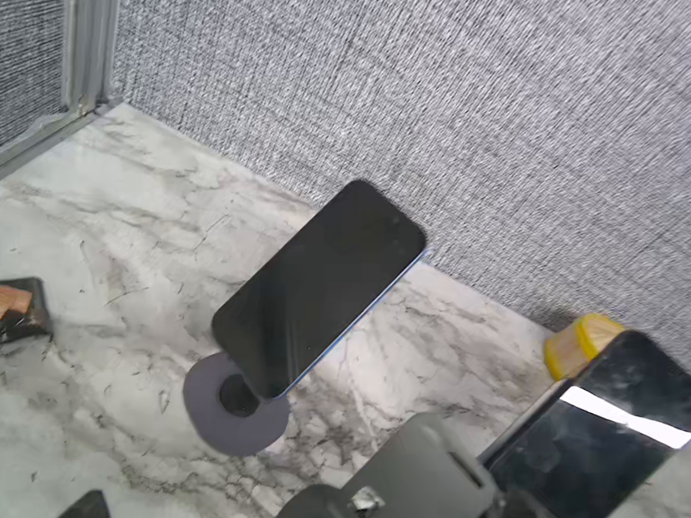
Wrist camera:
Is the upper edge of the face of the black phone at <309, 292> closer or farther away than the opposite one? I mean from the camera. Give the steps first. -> Normal (right, down, forward): [-0.07, -0.34, -0.94]
Result: Farther away
